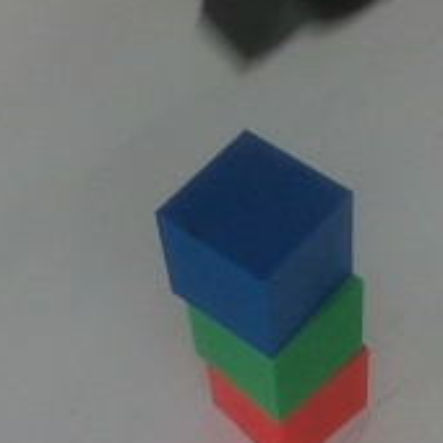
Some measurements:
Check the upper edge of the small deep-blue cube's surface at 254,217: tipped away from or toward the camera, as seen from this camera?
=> away
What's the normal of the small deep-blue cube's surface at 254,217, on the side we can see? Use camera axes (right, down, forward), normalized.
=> [-0.12, -0.57, -0.82]
